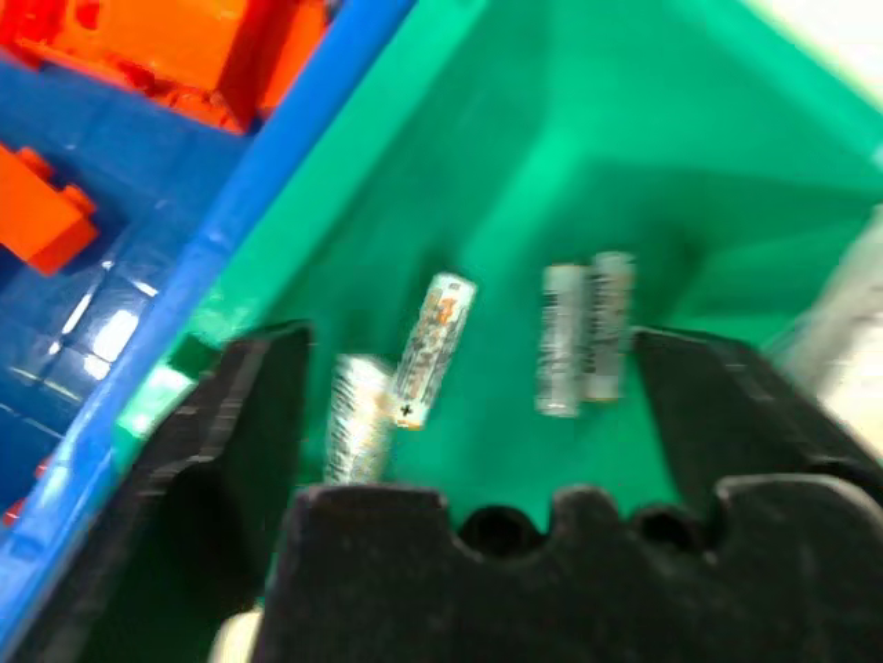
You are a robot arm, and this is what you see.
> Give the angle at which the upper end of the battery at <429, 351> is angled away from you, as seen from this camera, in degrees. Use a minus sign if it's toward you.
2
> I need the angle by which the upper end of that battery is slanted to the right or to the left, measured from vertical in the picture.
Right by 20°
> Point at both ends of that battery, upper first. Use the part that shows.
<457, 275> and <402, 427>
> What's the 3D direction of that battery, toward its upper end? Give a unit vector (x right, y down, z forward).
x=0.34, y=-0.94, z=0.08
